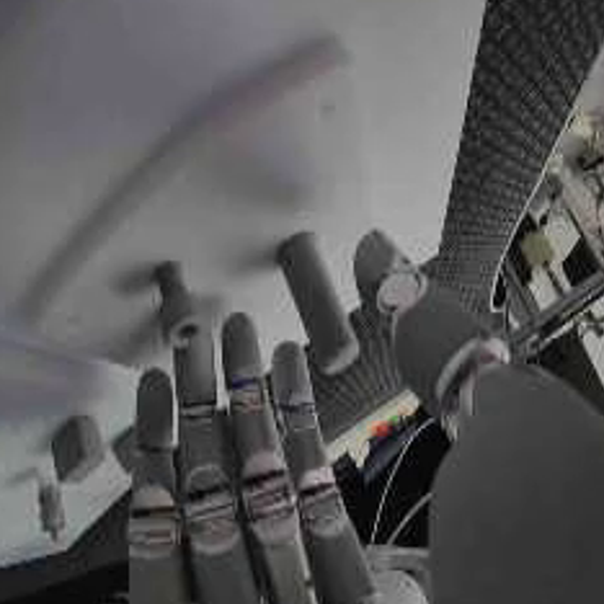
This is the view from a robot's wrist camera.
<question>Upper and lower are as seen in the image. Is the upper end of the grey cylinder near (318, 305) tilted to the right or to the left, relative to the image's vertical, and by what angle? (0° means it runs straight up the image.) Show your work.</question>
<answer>Ends: upper (292, 238); lower (344, 370)
Result: 21 degrees to the left.</answer>
